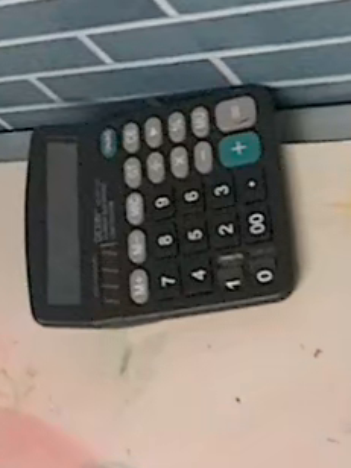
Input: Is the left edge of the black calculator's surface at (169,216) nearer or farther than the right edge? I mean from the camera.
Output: Farther
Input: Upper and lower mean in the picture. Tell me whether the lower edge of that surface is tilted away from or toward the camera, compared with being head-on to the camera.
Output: Toward
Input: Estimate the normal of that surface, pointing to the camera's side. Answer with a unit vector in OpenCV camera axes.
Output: (-0.31, -0.32, -0.90)
